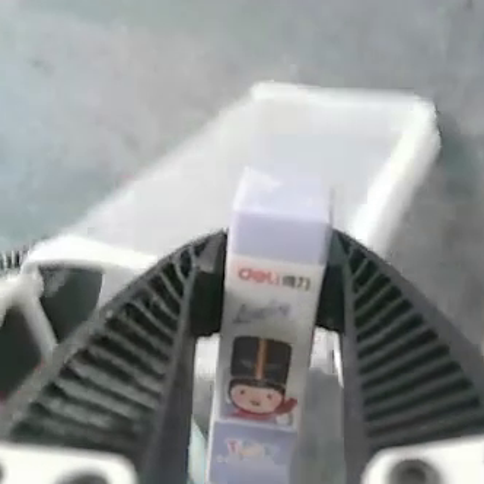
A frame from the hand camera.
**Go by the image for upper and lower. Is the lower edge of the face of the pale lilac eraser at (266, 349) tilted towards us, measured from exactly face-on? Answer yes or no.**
no

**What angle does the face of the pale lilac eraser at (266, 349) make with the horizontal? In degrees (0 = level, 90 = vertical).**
66°

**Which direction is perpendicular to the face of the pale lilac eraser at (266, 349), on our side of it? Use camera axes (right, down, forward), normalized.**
(-0.14, 0.51, -0.85)

